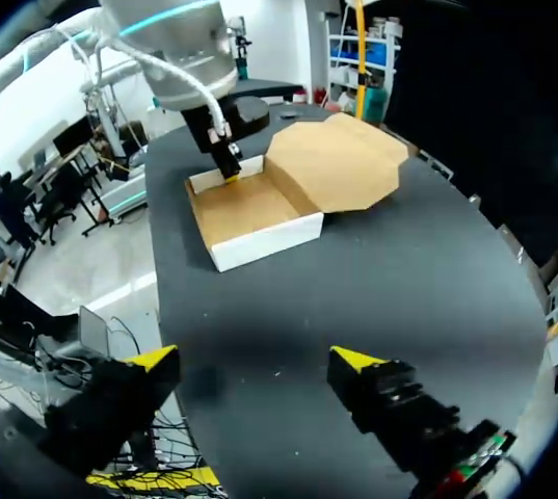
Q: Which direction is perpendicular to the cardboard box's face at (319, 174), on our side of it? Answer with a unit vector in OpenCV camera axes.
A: x=-0.33, y=-0.47, z=-0.82
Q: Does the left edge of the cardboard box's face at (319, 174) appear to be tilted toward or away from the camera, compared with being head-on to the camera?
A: away
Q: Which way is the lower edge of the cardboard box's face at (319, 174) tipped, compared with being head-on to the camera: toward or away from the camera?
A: toward
